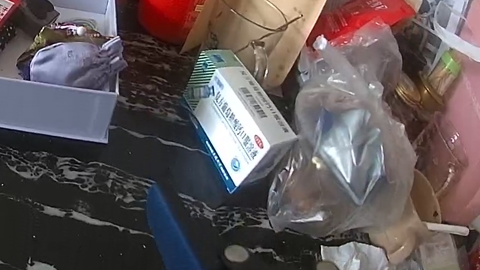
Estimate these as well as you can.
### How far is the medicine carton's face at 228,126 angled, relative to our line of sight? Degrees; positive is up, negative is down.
-11

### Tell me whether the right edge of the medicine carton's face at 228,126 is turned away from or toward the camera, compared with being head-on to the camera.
Toward the camera

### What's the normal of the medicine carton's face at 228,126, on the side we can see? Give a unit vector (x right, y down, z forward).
x=-0.71, y=0.14, z=-0.69

